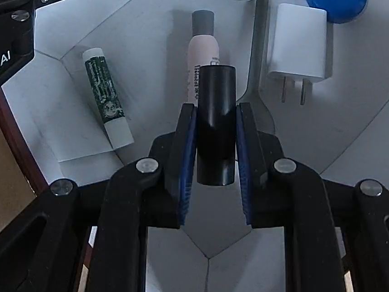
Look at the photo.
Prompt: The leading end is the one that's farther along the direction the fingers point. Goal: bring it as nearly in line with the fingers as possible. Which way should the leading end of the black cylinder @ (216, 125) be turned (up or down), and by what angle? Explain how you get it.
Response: Ends: upper (217, 65); lower (215, 186)
Axis, lower to upper (right, down, forward): [0.02, -0.99, -0.14]
Fingers: [0.07, -0.60, 0.80]
Result: Turn it 61 degrees down.

